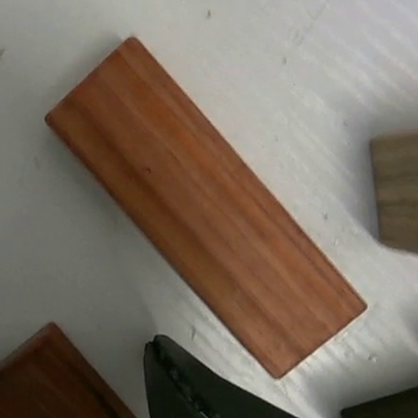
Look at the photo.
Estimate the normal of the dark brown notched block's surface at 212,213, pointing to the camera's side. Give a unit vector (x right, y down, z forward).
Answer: (0.19, 0.08, -0.98)
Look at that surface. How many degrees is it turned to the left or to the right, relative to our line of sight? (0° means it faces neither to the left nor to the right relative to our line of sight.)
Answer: right by 12°
